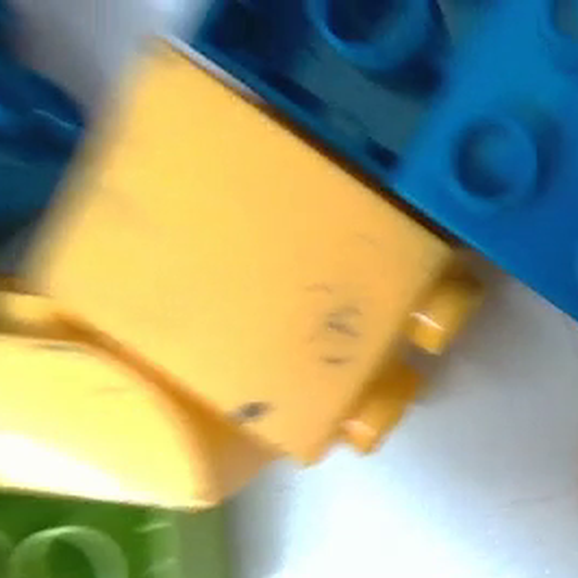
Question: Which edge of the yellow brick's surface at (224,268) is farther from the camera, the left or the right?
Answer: the left edge

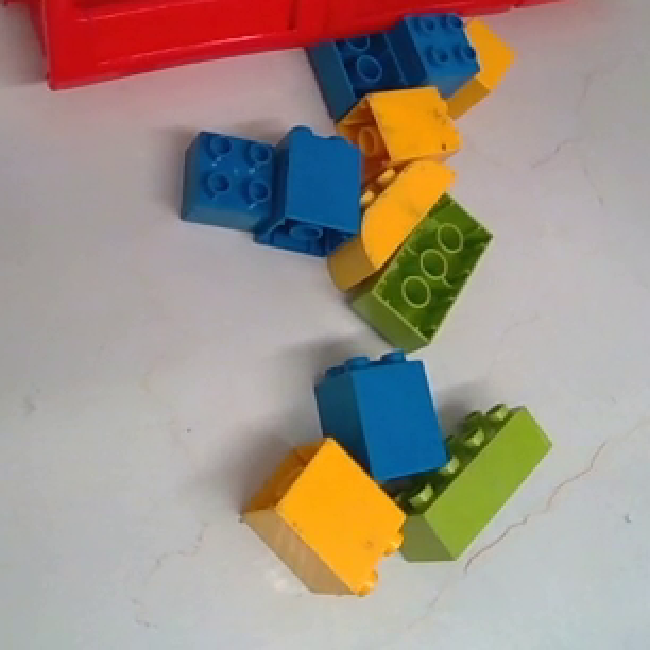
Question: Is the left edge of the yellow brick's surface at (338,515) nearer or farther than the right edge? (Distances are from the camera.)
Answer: nearer

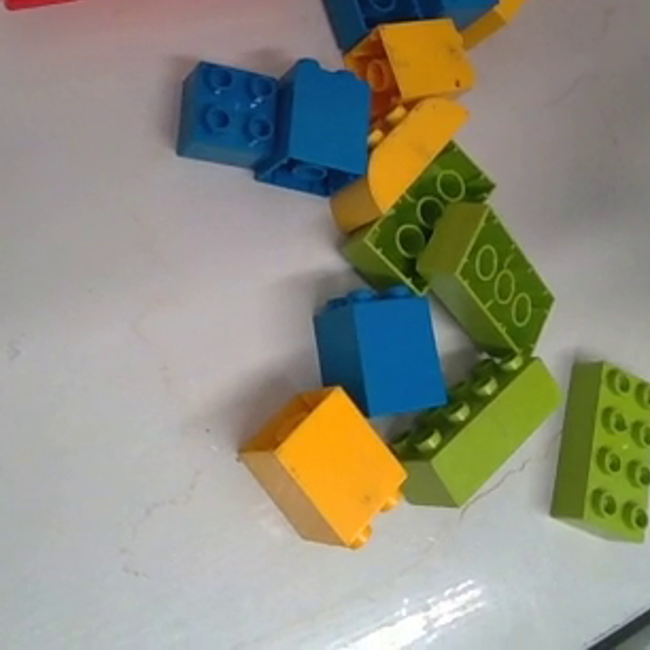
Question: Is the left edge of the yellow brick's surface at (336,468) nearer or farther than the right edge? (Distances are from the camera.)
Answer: nearer

